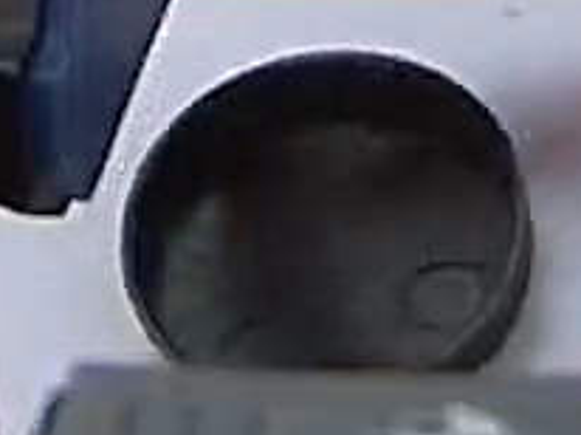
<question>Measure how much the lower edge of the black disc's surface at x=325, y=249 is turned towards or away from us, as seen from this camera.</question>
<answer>25 deg towards.</answer>
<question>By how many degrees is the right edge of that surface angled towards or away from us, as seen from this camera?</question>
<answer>16 deg towards.</answer>
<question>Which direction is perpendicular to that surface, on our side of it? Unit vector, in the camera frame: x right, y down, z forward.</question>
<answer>(-0.26, -0.42, -0.87)</answer>
